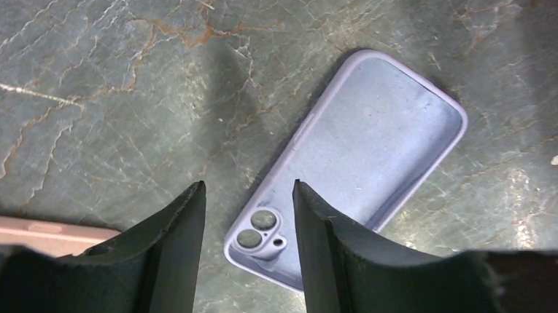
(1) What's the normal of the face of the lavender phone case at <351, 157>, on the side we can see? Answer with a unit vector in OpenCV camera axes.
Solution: (0.07, 0.41, -0.91)
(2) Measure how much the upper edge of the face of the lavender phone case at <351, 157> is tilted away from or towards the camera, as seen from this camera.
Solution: 25° towards
